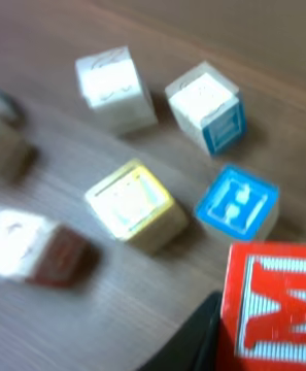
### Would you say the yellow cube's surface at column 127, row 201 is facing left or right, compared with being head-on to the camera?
Left.

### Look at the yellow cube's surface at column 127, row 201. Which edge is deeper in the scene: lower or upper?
The upper edge.

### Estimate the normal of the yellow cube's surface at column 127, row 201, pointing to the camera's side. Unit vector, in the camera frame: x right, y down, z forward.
x=-0.33, y=-0.38, z=-0.87

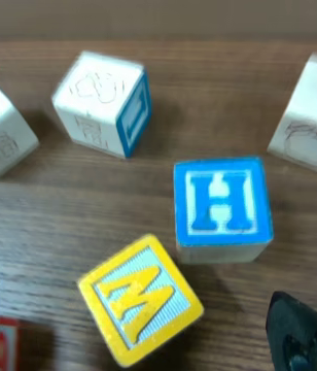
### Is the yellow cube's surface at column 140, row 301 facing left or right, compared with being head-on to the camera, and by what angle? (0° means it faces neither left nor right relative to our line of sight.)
6 degrees left.

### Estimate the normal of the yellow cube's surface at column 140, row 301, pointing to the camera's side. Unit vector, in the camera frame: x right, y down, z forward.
x=-0.05, y=-0.45, z=-0.89

